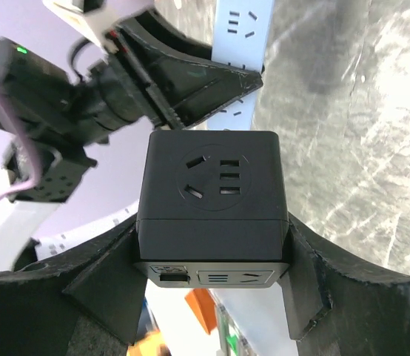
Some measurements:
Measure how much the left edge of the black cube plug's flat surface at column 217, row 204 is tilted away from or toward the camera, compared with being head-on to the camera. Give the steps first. Normal (right, down, forward): (-0.04, -0.46, -0.89)
Result: 0 degrees
